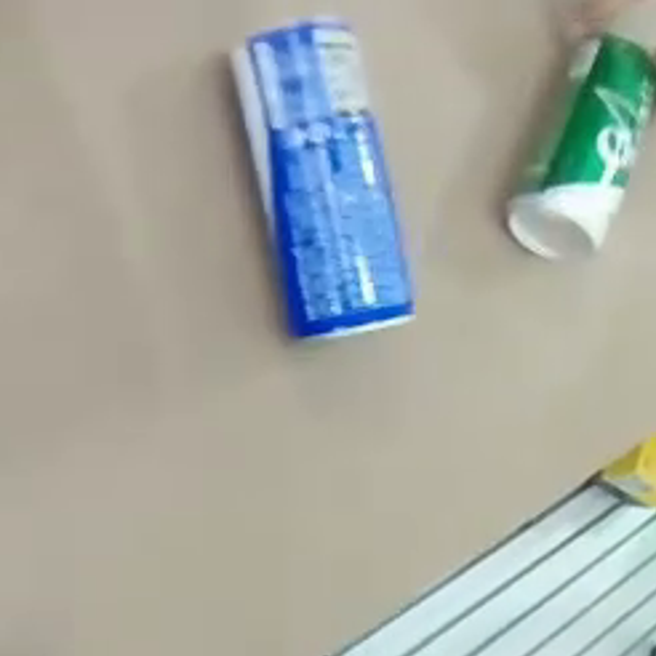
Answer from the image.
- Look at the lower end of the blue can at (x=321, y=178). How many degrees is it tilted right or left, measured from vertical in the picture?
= Right by 12°
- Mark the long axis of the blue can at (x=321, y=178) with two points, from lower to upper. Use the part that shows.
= (x=352, y=333) and (x=288, y=25)
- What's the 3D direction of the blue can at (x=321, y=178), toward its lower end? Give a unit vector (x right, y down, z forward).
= [0.19, 0.98, 0.01]
